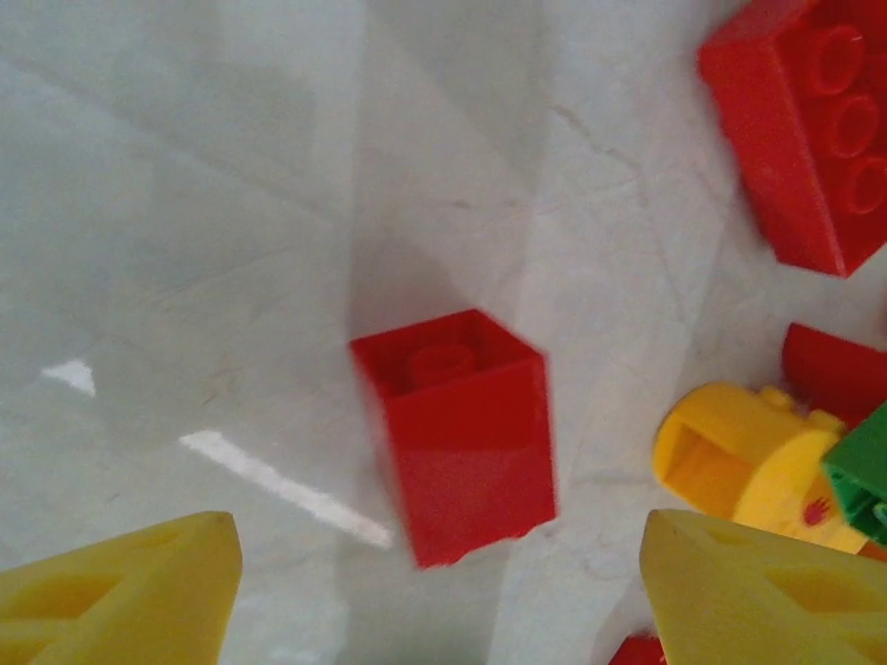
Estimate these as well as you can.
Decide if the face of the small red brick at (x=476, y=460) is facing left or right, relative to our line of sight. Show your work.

Normal (right, down, forward): [0.34, 0.32, -0.89]
Result: Right.

